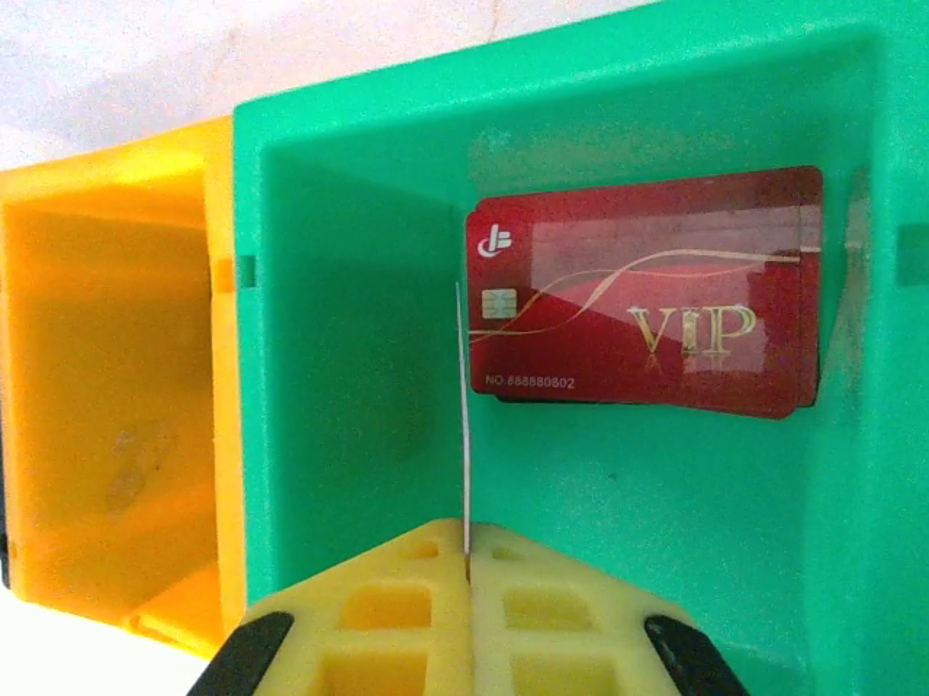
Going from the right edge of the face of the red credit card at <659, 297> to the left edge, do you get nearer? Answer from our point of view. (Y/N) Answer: N
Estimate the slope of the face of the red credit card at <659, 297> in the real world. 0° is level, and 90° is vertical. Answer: 1 degree.
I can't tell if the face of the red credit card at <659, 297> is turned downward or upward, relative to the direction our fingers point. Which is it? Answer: Up.
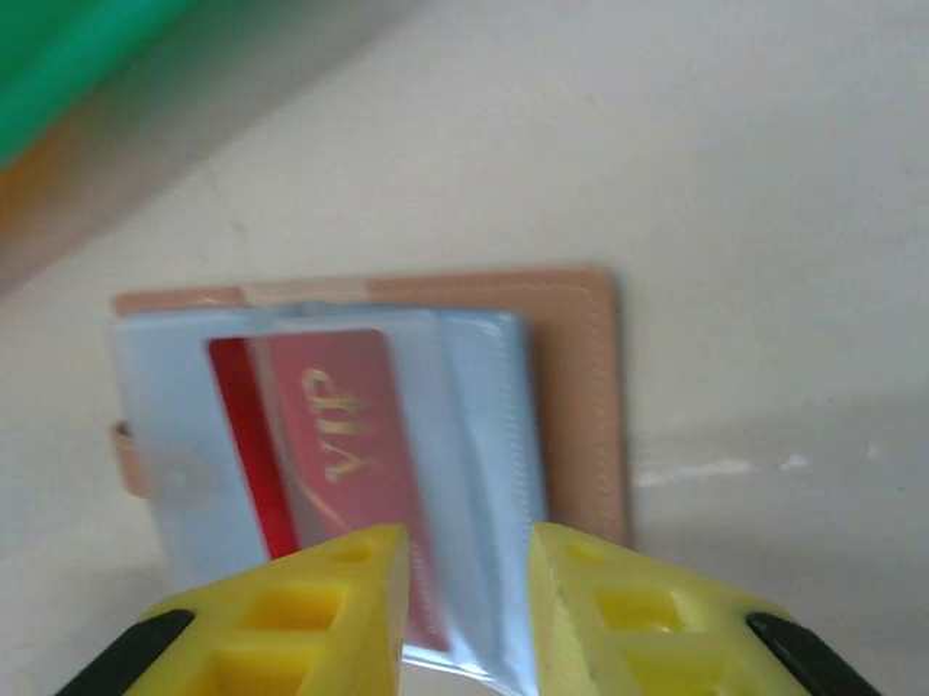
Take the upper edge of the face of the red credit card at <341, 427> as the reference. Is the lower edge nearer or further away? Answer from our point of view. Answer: Further away.
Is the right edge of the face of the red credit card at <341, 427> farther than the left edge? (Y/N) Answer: N
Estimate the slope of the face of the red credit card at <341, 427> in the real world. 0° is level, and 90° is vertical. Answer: 1 degree.
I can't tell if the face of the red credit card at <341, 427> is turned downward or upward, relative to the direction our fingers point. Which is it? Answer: Up.
